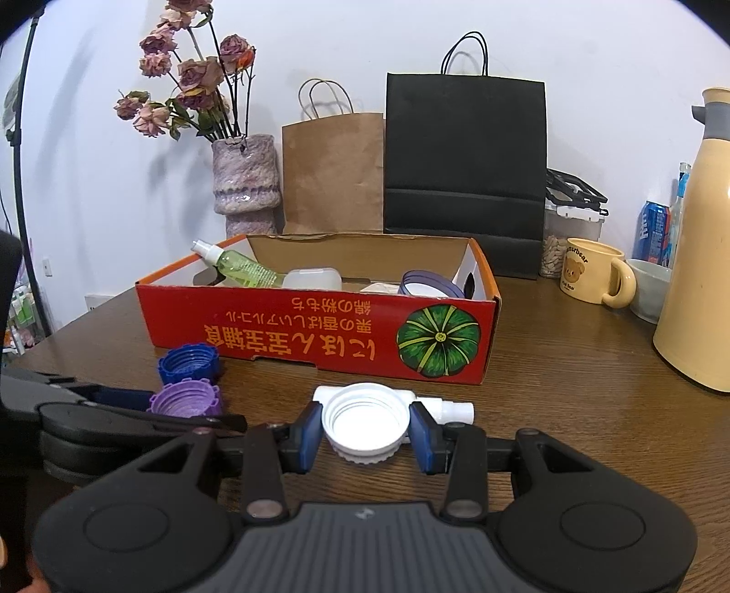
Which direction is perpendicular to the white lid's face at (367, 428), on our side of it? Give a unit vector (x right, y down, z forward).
(-0.02, -0.85, -0.52)
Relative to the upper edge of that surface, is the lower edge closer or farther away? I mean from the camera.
Closer
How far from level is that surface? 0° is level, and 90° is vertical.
10°
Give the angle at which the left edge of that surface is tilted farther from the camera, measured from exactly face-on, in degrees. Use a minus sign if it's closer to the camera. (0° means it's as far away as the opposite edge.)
1
